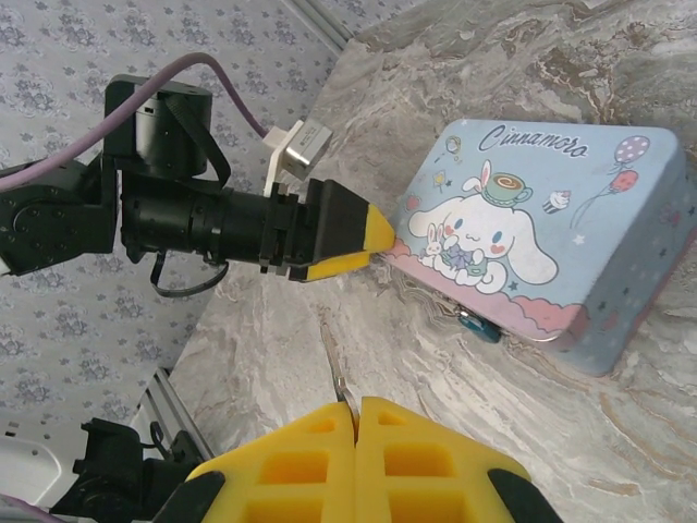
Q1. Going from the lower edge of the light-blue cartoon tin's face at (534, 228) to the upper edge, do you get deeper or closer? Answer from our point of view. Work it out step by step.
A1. Normal (right, down, forward): x=-0.76, y=-0.35, z=-0.55
Result: deeper

